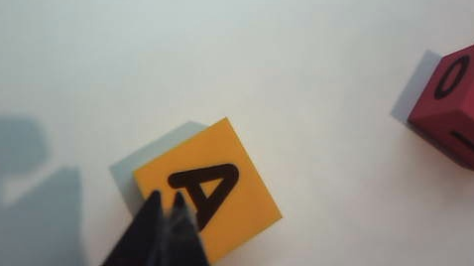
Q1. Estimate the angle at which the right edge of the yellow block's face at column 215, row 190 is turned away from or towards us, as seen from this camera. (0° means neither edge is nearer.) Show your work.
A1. Normal (right, down, forward): x=0.19, y=-0.09, z=-0.98
Result: away from us by 8°

